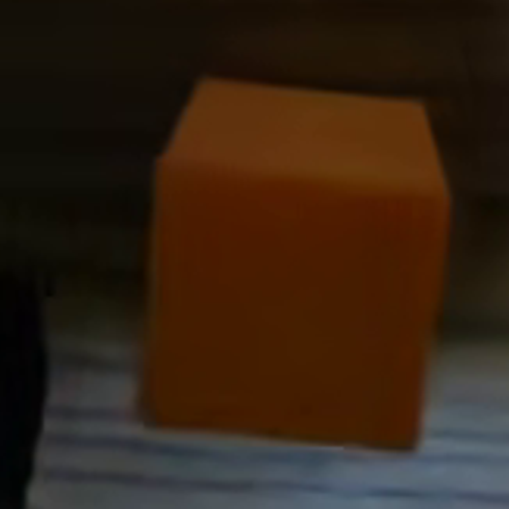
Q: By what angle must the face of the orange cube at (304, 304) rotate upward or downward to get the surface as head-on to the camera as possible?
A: Turn it 25 degrees up.
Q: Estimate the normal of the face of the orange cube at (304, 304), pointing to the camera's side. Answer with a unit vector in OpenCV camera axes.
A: [-0.05, 0.38, -0.92]
